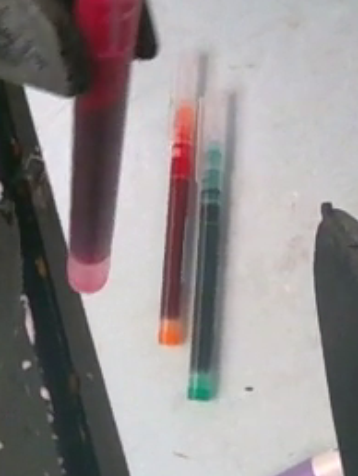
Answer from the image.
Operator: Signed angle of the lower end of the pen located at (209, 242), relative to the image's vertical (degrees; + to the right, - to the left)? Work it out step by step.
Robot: Ends: lower (200, 400); upper (216, 92)
Result: -3
